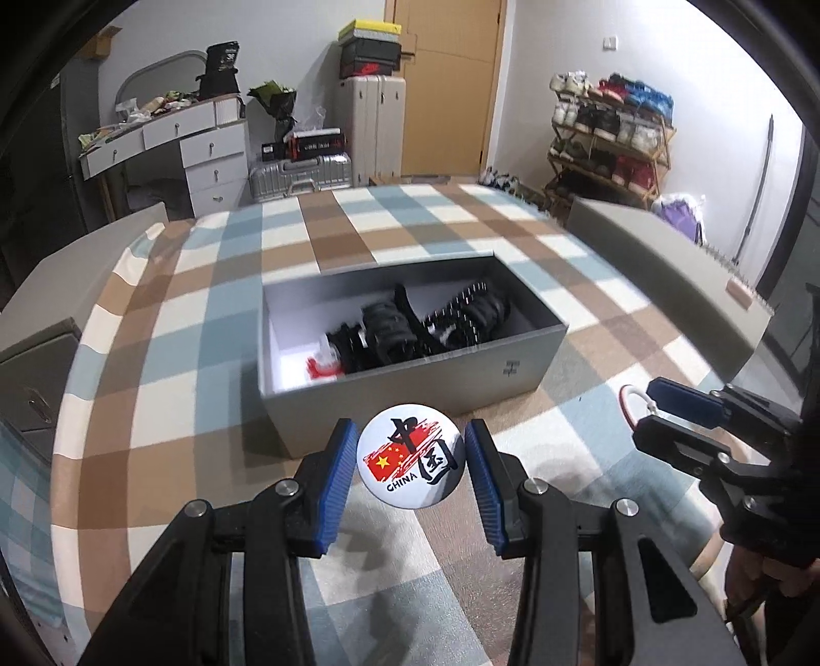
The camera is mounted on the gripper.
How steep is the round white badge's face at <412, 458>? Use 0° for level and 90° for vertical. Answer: 15°
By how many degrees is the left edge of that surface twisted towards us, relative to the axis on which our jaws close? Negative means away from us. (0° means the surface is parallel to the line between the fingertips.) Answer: 0
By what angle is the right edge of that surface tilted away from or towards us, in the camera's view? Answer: away by 2°
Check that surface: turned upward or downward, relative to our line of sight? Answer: up
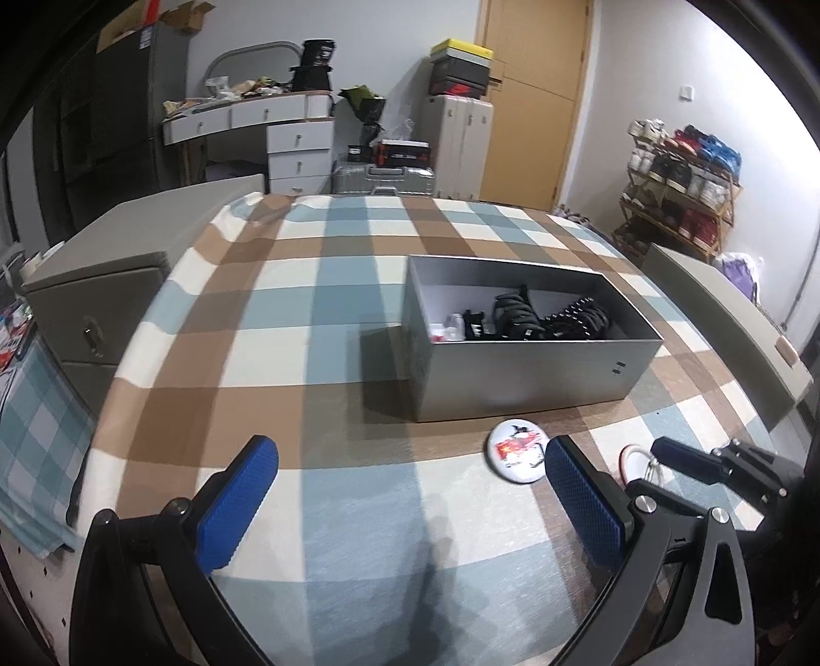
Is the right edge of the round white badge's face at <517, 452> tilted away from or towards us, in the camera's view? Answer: away
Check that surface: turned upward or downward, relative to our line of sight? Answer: up
